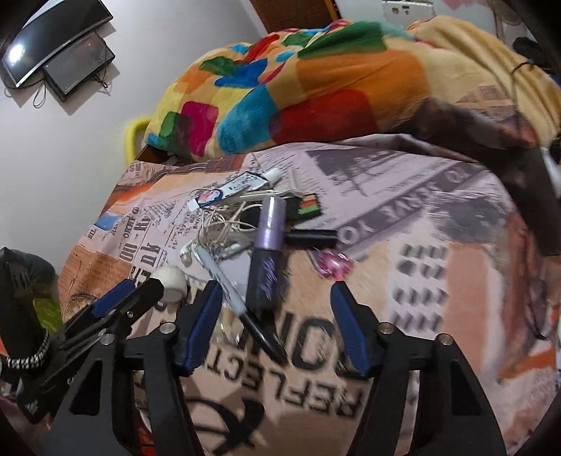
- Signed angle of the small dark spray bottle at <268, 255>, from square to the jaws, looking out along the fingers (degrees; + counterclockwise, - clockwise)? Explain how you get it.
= Ends: upper <275, 196>; lower <261, 314>
Axis, lower to upper (right, down, forward): x=0.09, y=-0.92, z=0.39
Fingers: x=-0.03, y=-0.24, z=0.97
Result: -7
